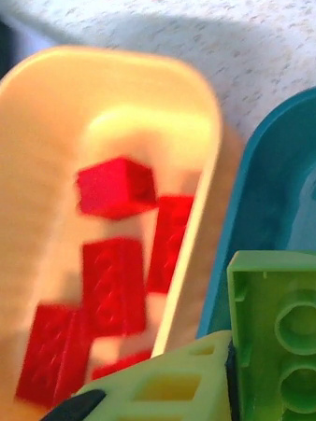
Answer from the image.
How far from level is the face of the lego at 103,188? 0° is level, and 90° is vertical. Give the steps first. Normal (right, down, forward): (-0.57, -0.14, -0.81)
Up: (-0.54, -0.19, -0.82)
Result: 3°
